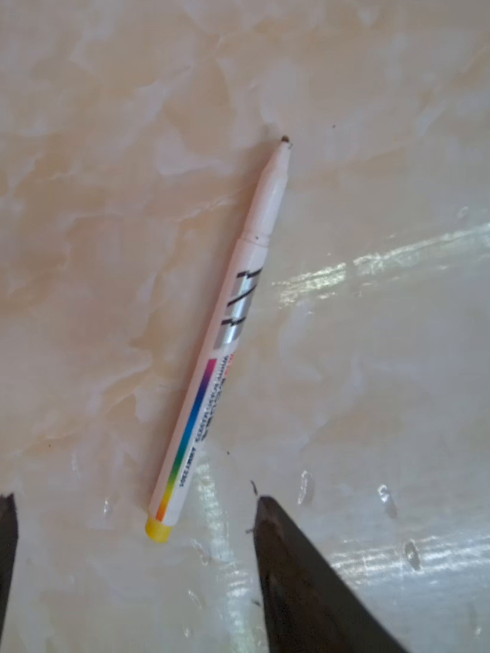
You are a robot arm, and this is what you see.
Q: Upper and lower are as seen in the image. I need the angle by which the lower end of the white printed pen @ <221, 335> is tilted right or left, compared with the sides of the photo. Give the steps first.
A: Ends: lower <152, 540>; upper <288, 137>
Result: 19 degrees left
